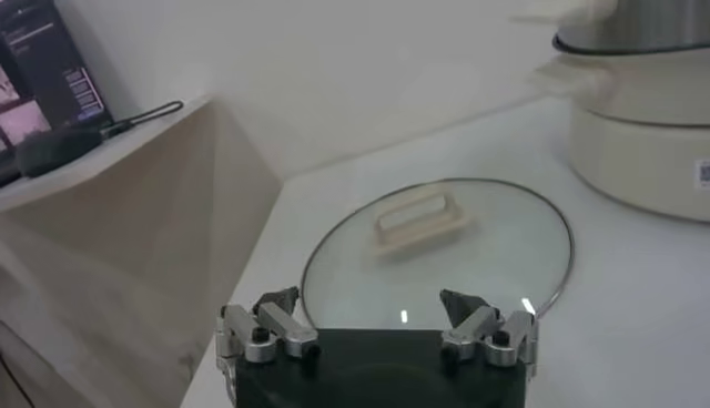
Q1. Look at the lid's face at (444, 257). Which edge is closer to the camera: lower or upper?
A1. Lower

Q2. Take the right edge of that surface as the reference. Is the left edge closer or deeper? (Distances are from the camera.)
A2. Deeper

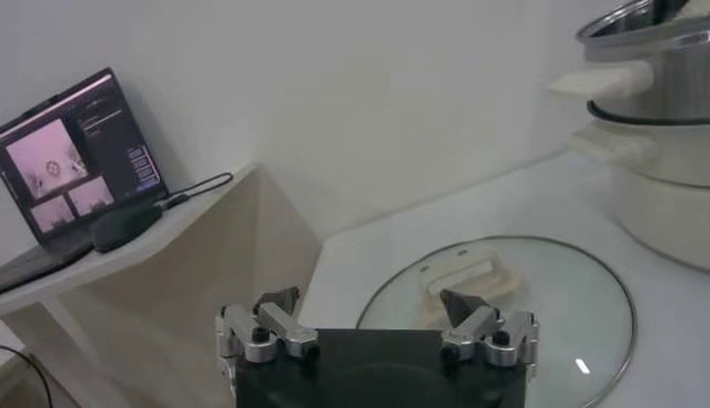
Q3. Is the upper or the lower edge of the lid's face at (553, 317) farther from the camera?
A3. Upper

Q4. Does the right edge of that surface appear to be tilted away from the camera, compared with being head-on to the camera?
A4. No

